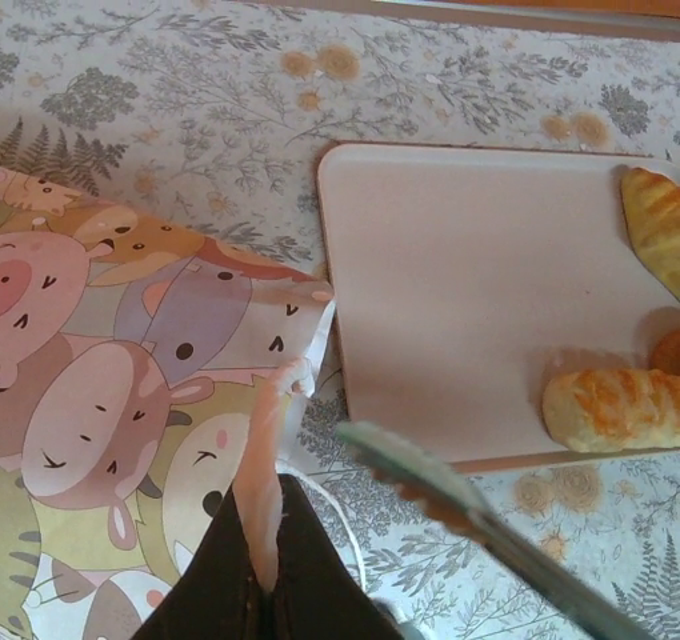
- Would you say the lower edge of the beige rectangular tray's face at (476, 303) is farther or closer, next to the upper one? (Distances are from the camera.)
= Closer.
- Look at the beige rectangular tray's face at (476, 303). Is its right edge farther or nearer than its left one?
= Farther.
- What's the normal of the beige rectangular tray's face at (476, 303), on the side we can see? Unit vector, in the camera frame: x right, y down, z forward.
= (0.34, -0.29, -0.89)
